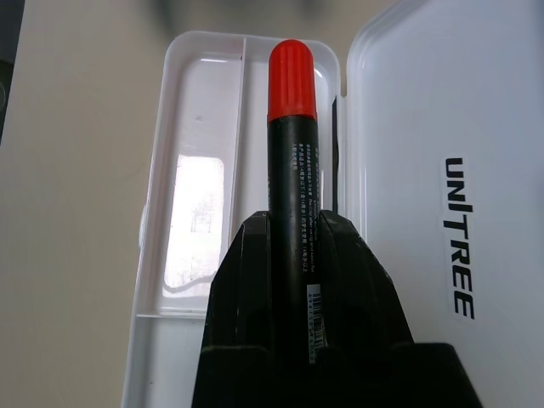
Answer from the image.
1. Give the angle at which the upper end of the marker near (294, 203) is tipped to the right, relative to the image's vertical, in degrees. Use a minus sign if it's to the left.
-1
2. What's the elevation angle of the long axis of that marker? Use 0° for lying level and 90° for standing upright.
4 degrees.
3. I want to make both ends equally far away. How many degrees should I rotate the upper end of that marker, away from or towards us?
Turn it towards us by 10 degrees.
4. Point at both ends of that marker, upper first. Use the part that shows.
(292, 40) and (295, 367)
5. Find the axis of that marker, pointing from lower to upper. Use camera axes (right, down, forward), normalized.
x=0.00, y=-0.99, z=0.15
